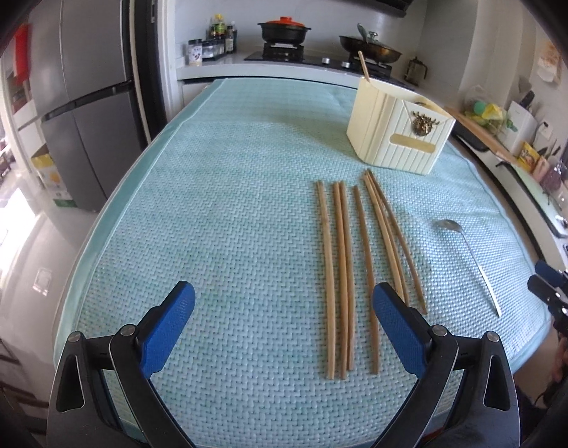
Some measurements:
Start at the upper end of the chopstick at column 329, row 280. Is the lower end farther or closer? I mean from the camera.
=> Closer
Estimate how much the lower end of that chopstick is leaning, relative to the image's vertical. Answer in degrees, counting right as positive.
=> 3
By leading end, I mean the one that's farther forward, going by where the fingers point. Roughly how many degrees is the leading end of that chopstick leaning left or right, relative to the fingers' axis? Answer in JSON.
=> {"direction": "right", "degrees": 5}
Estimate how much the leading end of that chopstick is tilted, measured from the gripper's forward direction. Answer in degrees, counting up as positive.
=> 33
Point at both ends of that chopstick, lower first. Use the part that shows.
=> column 331, row 379 and column 321, row 181
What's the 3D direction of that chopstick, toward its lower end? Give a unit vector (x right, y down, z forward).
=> (-0.06, 0.75, -0.66)
